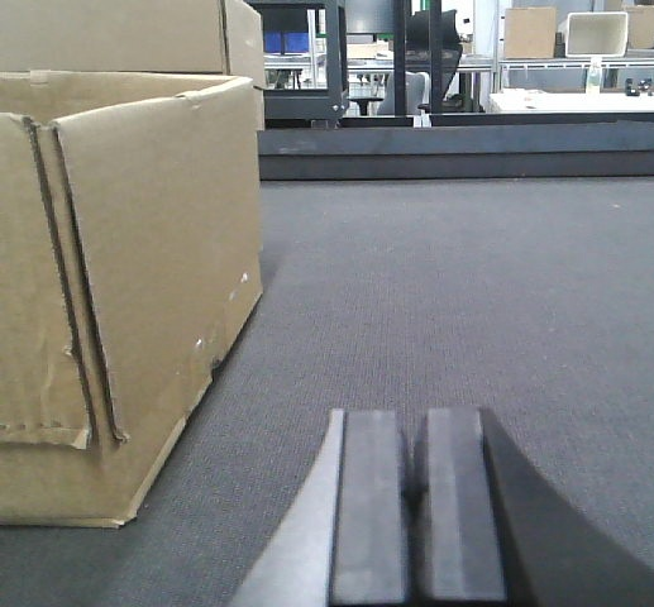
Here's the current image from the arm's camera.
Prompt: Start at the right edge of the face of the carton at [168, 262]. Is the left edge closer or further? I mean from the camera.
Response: closer

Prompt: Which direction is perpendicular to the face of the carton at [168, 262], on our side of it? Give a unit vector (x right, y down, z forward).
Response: (0.99, 0.05, -0.13)

